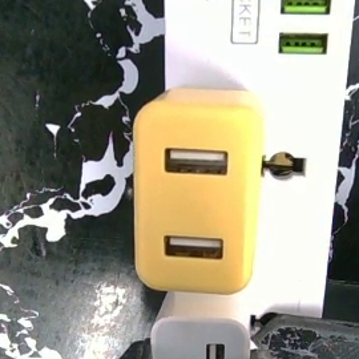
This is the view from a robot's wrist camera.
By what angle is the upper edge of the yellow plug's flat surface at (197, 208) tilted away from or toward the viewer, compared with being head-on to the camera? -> toward the viewer by 14°
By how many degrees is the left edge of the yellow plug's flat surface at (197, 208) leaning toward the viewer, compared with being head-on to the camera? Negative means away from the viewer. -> -3
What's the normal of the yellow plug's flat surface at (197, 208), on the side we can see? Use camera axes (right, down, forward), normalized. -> x=-0.09, y=0.19, z=-0.98
